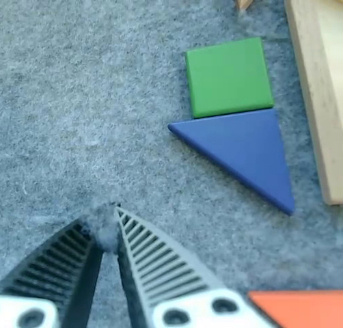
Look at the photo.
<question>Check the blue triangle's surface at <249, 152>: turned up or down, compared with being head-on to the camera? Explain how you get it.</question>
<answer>Normal (right, down, forward): [-0.11, -0.19, -0.97]
Result: Up</answer>
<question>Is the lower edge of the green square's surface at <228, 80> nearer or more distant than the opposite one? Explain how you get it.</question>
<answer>Normal (right, down, forward): [-0.11, -0.19, -0.97]
Result: Nearer</answer>
